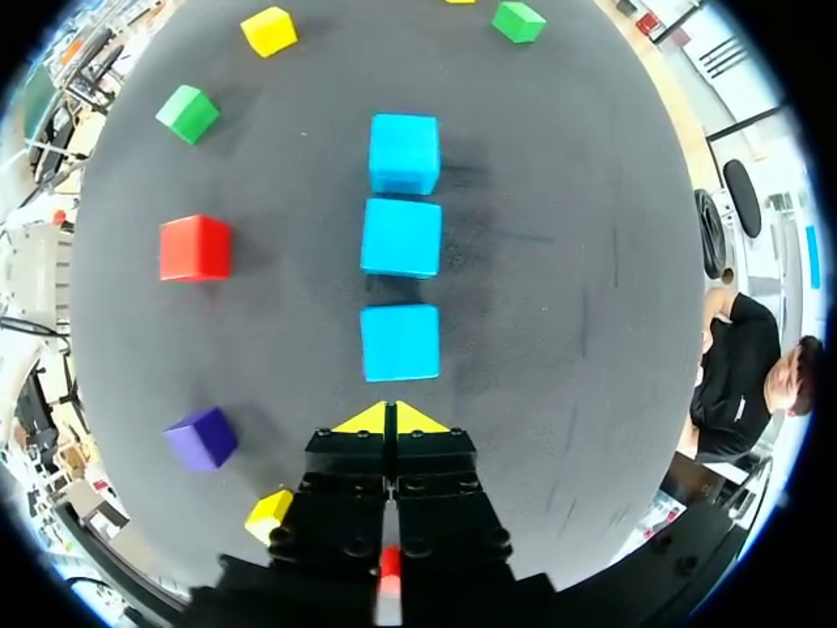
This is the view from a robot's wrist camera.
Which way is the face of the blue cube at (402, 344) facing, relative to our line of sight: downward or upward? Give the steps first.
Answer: Normal (right, down, forward): (0.12, 0.07, -0.99)
Result: down
